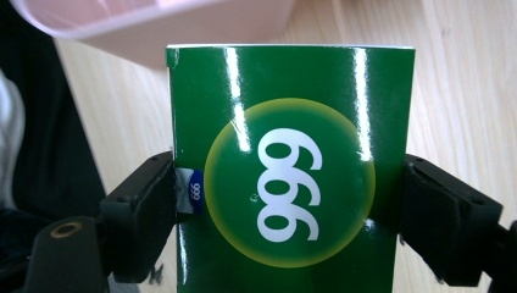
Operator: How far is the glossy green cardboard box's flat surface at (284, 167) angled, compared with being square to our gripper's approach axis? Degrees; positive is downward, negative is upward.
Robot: -10
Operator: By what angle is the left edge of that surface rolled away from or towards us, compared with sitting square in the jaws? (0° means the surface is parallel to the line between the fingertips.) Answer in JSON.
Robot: {"direction": "away", "degrees": 2}
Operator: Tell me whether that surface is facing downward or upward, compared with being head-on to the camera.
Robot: down
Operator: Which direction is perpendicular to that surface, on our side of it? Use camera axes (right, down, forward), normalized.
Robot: (-0.03, 0.14, -0.99)
